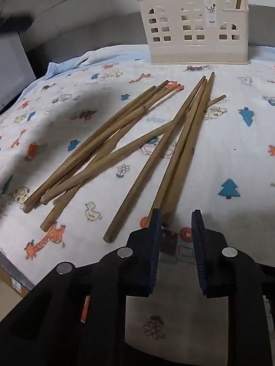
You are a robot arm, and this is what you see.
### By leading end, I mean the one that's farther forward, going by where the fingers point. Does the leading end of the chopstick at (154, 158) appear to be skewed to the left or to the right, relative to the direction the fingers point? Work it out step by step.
Ends: upper (206, 77); lower (105, 241)
Axis, lower to upper (right, down, forward): (0.48, -0.78, 0.40)
Fingers: (0.17, -0.34, 0.93)
Result: right

